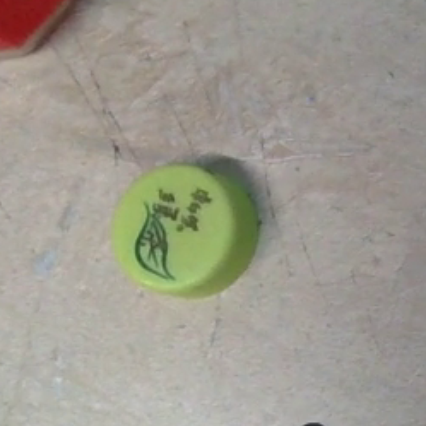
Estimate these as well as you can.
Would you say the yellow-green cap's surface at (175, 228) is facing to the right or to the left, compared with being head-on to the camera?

Left.

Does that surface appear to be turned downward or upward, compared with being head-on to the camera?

Up.

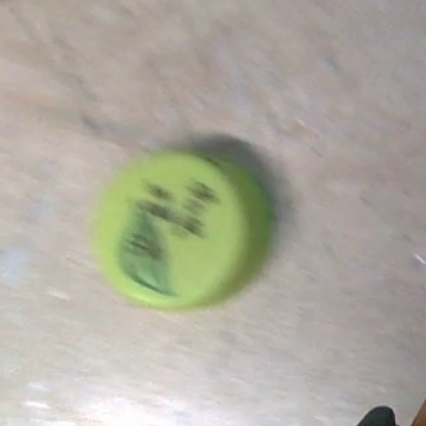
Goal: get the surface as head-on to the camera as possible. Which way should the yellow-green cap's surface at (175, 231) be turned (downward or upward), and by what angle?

Turn it 2 deg down.

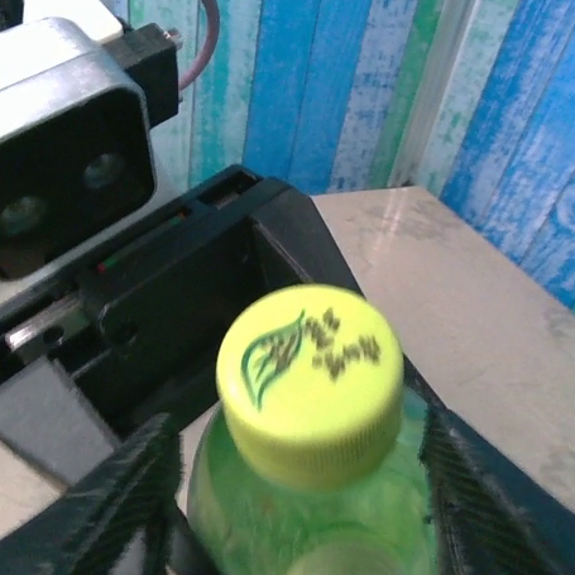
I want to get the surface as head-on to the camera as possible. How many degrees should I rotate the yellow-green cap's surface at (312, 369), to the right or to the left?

Turn it 4 deg right.

